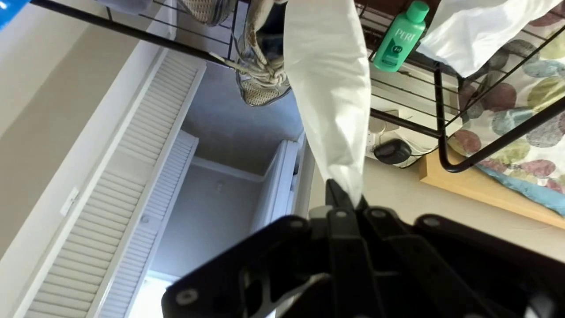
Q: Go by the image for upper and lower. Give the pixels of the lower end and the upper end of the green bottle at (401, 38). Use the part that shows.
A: (380, 70) and (424, 2)
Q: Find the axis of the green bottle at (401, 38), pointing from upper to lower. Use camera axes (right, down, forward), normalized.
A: (-0.26, 0.56, 0.79)
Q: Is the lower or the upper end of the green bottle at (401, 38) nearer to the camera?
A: The upper end.
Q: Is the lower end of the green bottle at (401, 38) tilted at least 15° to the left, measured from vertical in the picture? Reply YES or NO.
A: YES
